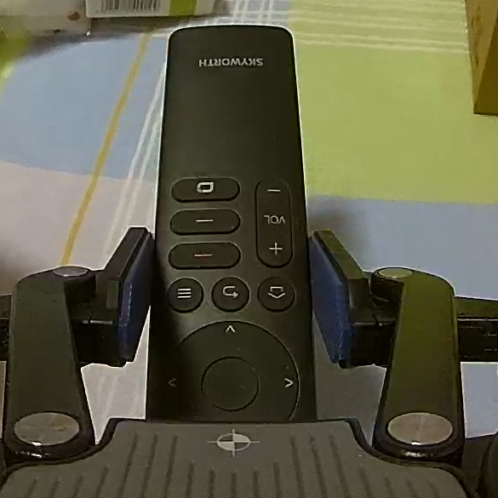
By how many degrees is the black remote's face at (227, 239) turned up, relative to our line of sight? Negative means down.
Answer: 27
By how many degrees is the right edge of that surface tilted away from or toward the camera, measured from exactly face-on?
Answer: 0°
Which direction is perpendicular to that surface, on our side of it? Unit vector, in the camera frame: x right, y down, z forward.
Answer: [0.03, -0.43, -0.90]
